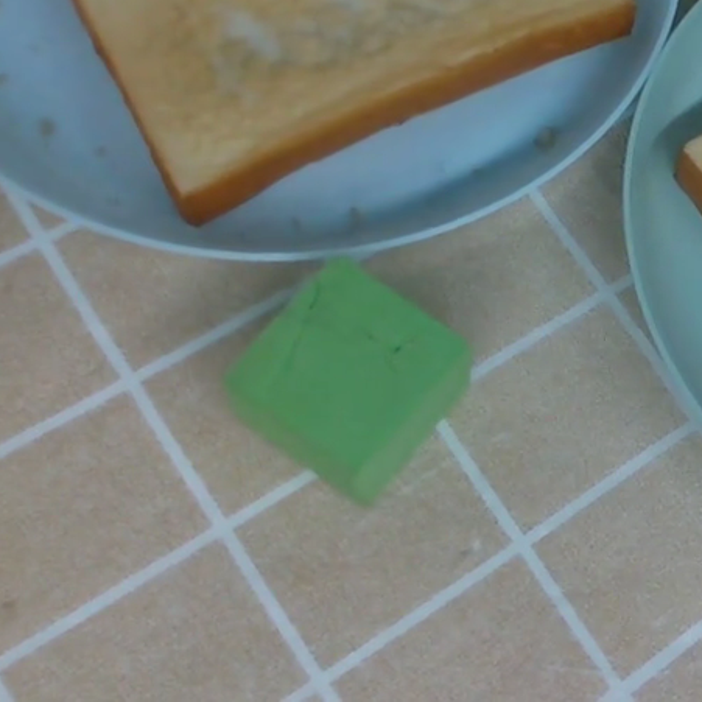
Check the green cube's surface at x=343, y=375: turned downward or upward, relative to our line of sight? Upward.
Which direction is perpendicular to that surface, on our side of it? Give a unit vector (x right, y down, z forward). [-0.02, -0.29, -0.96]
